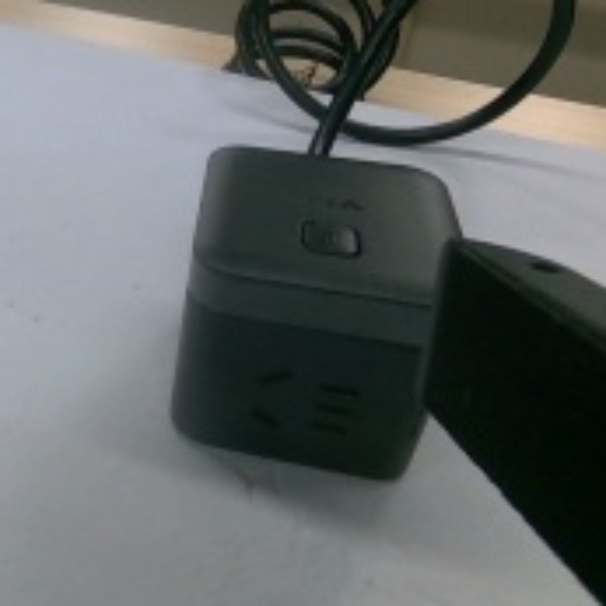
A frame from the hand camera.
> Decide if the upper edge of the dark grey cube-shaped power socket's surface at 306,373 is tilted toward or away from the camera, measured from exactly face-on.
Toward the camera
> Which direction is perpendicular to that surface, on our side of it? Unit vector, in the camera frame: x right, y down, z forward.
(0.00, 0.62, -0.78)
